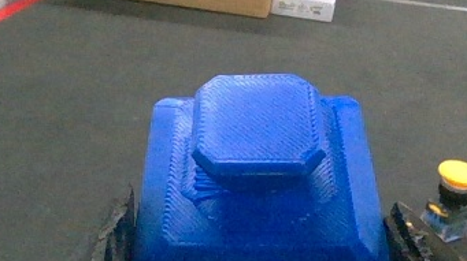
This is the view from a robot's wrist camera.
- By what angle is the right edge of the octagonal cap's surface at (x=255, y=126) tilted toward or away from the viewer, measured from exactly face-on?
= 2 deg toward the viewer
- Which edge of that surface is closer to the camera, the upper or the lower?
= The lower edge
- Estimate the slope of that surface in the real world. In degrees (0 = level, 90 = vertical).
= 23 deg
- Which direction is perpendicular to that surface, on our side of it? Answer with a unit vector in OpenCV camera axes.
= (-0.06, -0.65, -0.76)
